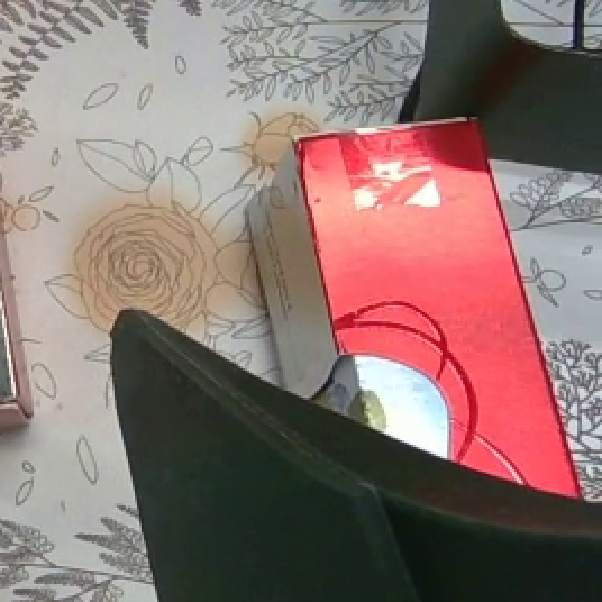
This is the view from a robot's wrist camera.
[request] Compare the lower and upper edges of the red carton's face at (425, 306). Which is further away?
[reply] Upper
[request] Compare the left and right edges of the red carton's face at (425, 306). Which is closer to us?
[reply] Left
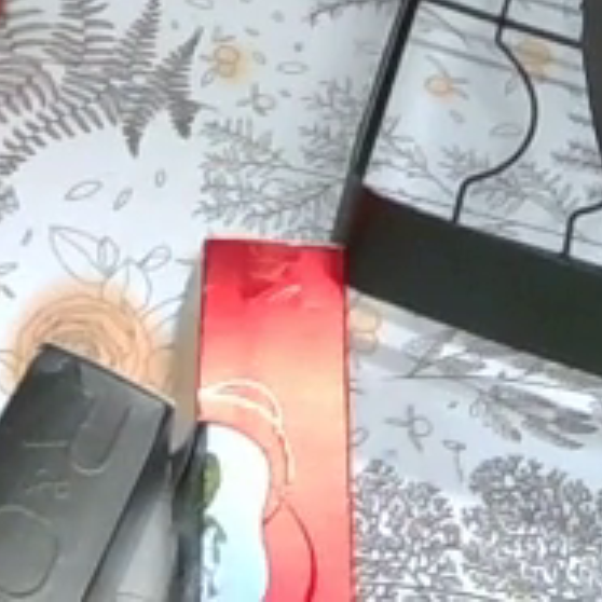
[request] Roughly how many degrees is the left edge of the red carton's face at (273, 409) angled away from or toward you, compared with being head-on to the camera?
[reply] 5 deg toward
